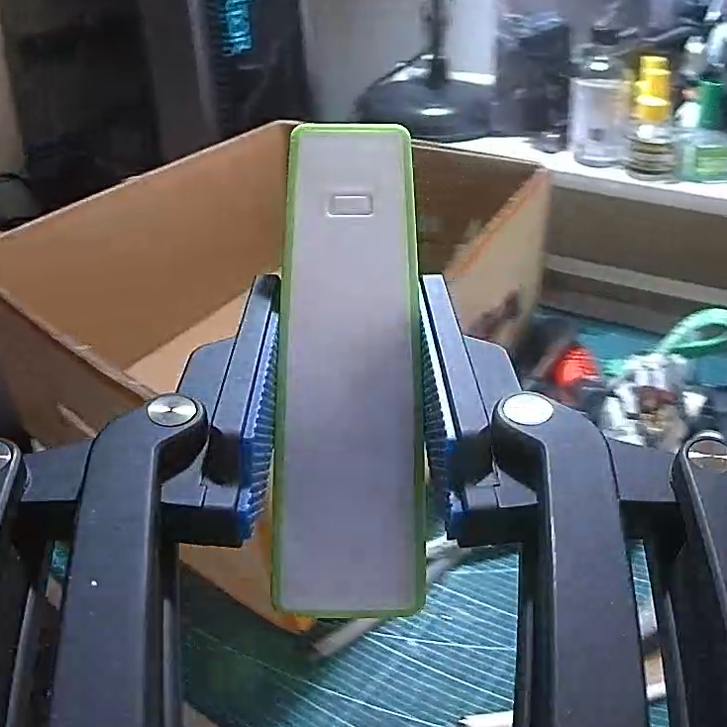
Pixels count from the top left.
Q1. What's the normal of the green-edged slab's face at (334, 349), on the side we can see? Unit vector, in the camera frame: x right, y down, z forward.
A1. [0.00, -0.24, -0.97]

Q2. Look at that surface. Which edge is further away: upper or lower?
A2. Upper

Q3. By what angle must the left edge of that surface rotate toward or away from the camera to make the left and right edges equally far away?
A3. Turn it toward the camera by 2°

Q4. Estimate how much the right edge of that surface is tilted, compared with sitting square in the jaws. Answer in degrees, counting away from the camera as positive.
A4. -2

